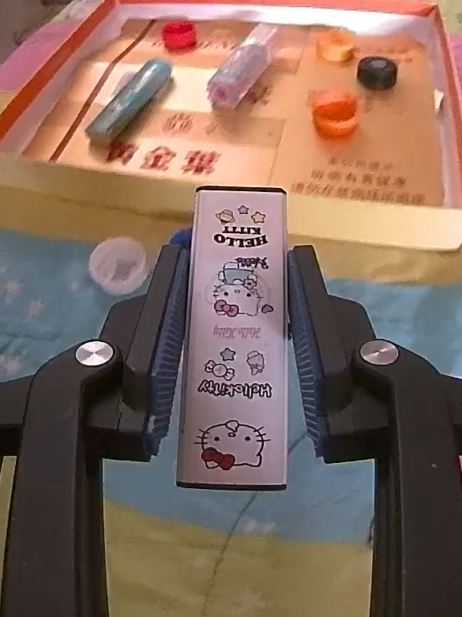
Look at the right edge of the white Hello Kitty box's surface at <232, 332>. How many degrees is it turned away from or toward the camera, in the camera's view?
toward by 1°

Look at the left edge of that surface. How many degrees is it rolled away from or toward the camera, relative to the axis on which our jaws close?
0°

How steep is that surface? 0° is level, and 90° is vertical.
12°

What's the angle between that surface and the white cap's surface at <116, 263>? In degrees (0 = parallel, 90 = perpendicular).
7°

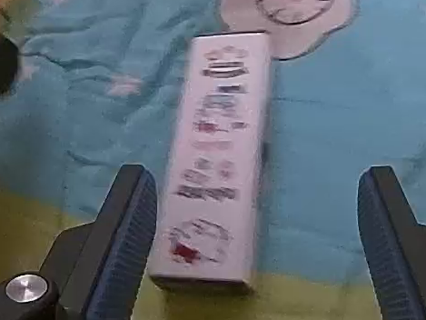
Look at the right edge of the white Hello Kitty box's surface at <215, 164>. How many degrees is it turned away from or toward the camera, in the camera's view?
toward by 15°

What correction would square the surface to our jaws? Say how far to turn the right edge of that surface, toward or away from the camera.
turn it away from the camera by 10°

